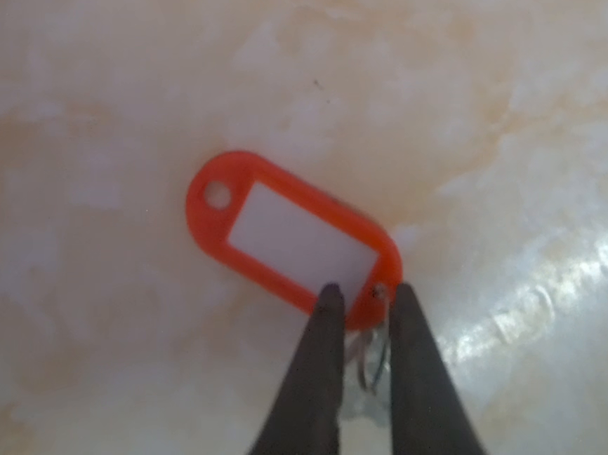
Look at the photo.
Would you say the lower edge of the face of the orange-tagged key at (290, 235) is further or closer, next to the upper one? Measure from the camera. further
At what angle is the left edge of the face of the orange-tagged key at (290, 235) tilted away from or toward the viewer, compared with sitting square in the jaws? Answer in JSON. {"direction": "none", "degrees": 0}
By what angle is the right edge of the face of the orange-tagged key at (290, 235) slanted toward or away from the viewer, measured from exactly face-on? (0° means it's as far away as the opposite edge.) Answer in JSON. {"direction": "toward", "degrees": 9}
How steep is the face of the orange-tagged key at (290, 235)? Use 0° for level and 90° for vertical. 1°
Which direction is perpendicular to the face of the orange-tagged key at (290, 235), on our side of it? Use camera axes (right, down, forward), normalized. (-0.11, 0.41, -0.90)
